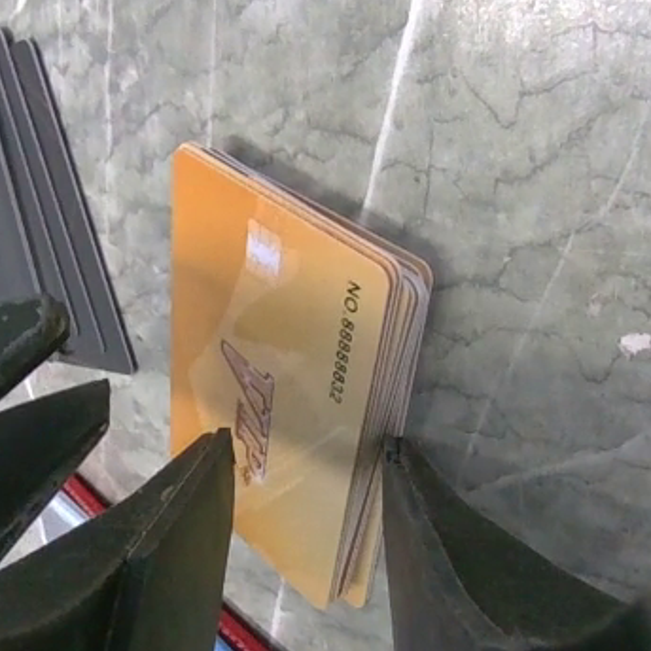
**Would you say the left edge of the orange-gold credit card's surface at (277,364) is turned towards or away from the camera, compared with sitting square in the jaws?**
Away

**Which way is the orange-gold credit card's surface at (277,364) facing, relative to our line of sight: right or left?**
Left

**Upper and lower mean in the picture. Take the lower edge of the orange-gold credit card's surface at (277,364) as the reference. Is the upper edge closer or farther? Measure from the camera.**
Closer

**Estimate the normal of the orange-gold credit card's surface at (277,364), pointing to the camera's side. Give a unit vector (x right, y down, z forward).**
[-0.71, 0.31, -0.63]

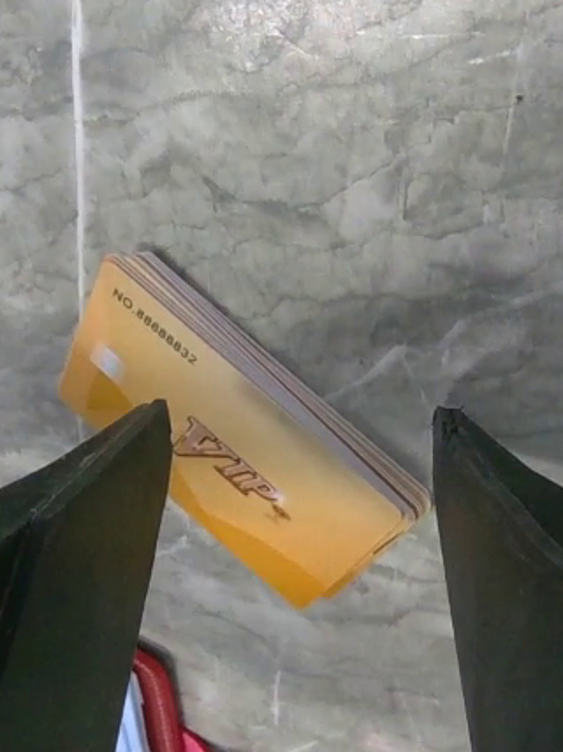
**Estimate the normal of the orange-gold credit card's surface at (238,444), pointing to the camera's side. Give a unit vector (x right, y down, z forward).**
[-0.51, 0.49, -0.70]

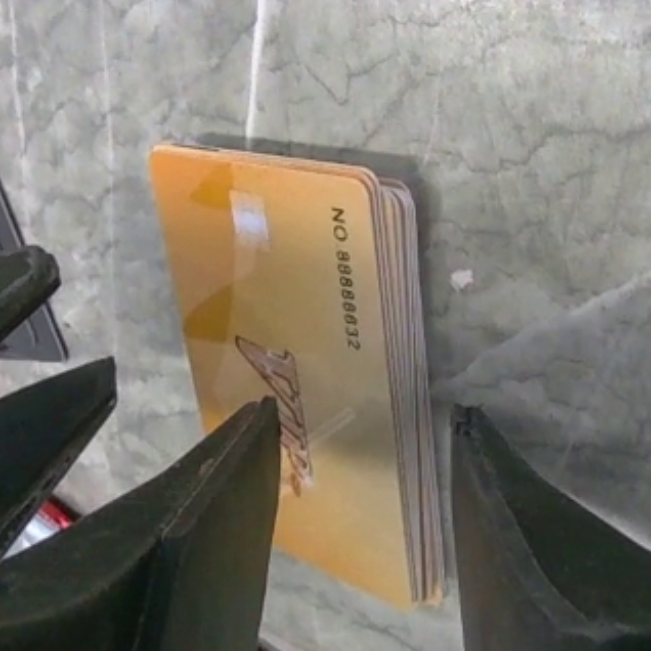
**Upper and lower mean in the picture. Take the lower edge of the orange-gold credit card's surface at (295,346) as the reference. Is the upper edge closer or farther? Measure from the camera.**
Closer

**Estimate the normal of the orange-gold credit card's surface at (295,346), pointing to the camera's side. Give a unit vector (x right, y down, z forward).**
[-0.67, 0.40, -0.62]

